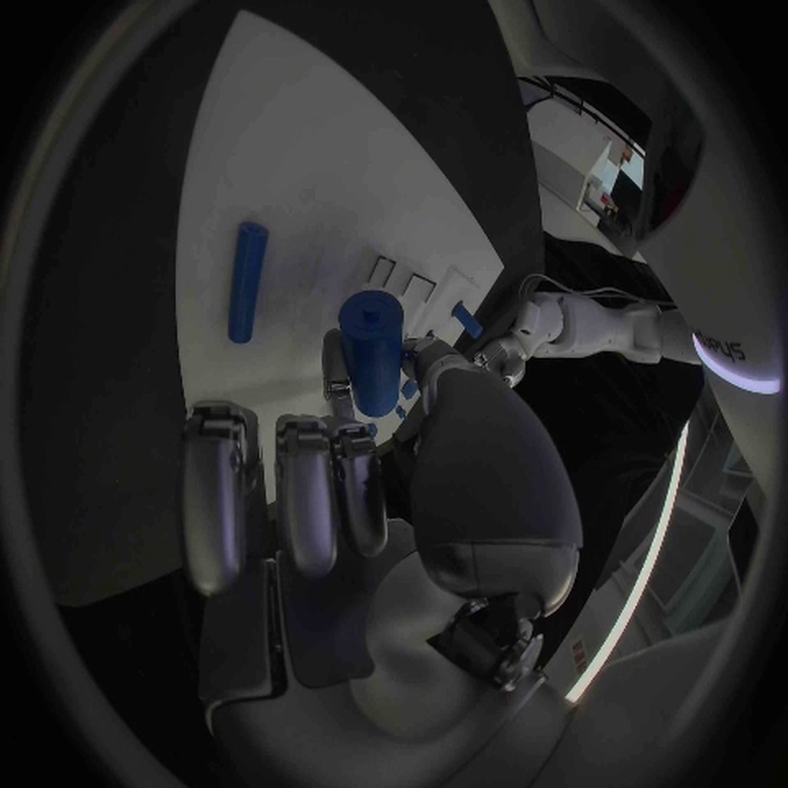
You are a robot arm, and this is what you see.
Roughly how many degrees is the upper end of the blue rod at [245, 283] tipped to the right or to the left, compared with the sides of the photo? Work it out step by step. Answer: Ends: upper [256, 223]; lower [238, 344]
Result: 9° right
